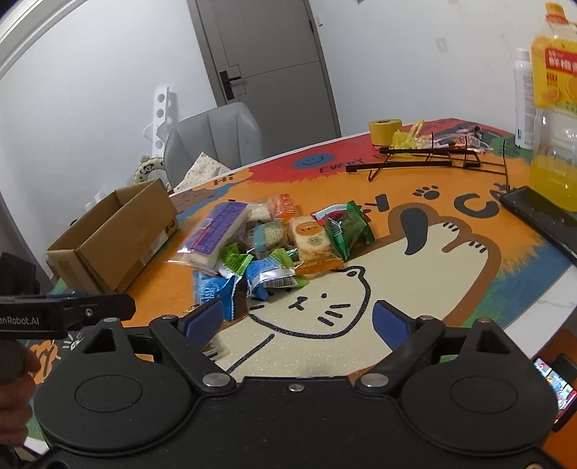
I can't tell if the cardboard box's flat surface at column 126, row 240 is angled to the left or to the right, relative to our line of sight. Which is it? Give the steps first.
Normal (right, down, forward): [0.90, -0.16, -0.40]
Result: to the right
